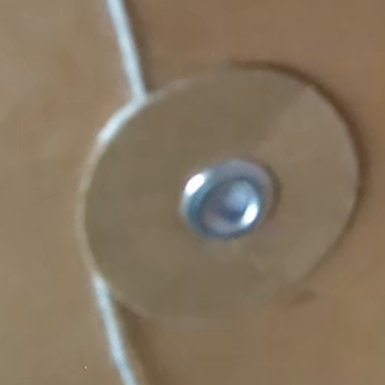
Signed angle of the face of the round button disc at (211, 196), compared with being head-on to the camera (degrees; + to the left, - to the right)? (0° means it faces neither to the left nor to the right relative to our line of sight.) 3
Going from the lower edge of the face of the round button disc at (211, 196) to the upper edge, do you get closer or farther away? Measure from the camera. closer
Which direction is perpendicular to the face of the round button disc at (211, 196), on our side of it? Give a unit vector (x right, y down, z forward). [-0.07, 0.42, -0.90]
